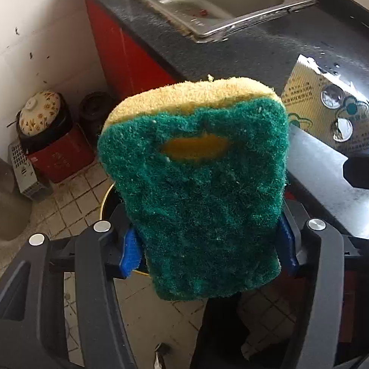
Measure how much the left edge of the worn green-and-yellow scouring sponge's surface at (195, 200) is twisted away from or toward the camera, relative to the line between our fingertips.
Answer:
6 degrees toward
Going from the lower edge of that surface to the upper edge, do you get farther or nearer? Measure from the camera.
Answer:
nearer
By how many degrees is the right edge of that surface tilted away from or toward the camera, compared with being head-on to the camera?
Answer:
5 degrees away
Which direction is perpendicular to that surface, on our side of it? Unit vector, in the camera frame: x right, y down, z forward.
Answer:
[0.03, 0.47, -0.88]
